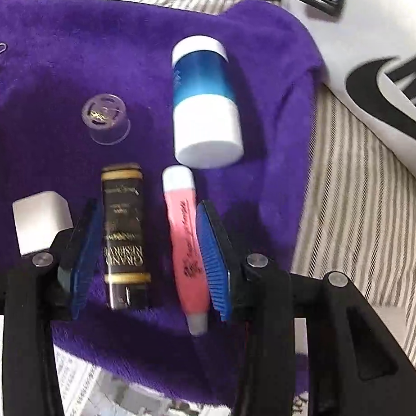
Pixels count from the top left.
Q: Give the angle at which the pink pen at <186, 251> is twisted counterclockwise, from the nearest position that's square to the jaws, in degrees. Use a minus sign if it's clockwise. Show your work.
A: Ends: upper <173, 165>; lower <199, 335>
Axis, lower to upper (right, down, forward): (-0.19, -0.96, 0.21)
Fingers: (-0.19, -0.49, 0.85)
Result: 10
